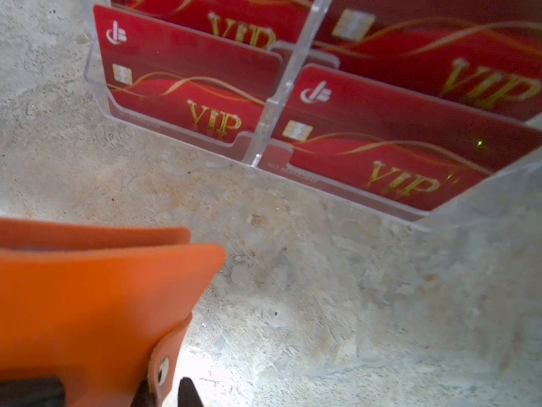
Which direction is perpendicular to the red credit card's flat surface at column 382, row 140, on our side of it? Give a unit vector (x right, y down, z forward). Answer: x=-0.18, y=0.76, z=-0.63
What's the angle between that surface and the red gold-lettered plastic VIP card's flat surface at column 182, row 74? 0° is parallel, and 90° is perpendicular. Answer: 1°.
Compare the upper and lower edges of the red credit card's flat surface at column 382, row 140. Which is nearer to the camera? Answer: The upper edge.
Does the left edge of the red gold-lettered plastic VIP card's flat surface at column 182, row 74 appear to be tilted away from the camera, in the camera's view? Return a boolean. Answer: True
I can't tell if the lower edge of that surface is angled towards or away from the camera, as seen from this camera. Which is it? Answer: Away from the camera.
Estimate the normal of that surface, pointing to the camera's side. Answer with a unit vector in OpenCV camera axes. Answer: x=-0.18, y=0.75, z=-0.63
